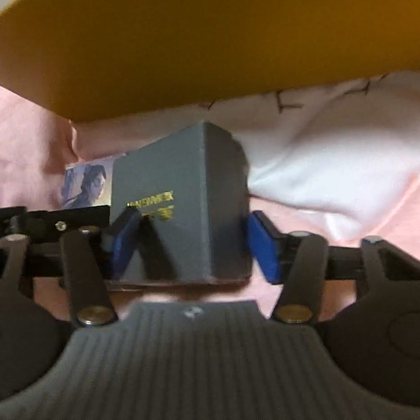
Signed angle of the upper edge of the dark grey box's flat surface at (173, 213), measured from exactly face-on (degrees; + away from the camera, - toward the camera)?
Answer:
8
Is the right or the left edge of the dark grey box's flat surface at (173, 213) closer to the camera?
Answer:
right
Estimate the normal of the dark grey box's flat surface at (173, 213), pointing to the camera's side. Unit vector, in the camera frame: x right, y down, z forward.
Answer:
[-0.64, -0.10, -0.76]
